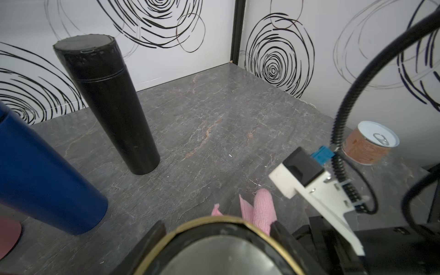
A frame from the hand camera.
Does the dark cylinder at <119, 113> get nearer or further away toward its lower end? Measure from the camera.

further away

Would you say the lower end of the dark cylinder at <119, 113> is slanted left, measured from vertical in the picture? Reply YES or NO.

NO

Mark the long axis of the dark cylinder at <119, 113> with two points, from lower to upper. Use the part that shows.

<149, 172> and <80, 35>

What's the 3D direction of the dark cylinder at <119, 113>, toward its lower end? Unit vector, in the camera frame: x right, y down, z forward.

[-0.04, 0.70, 0.72]

